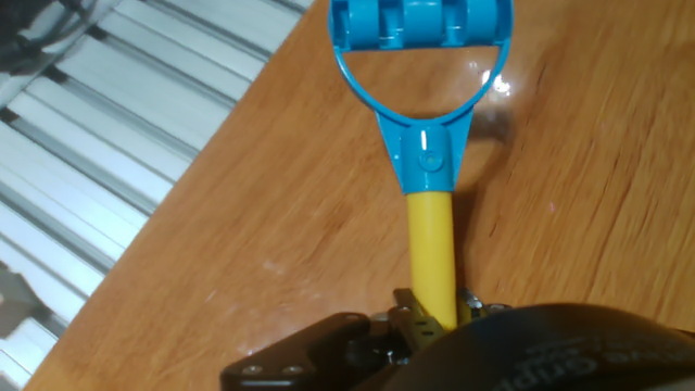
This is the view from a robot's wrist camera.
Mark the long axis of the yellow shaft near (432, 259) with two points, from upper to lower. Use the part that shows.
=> (427, 192) and (438, 330)
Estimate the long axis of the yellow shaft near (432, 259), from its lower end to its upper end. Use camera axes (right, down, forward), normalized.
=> x=-0.06, y=-0.99, z=0.09
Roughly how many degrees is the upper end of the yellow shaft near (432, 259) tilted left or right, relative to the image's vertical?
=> 4° left
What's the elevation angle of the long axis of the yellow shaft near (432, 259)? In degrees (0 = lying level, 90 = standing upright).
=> 15°
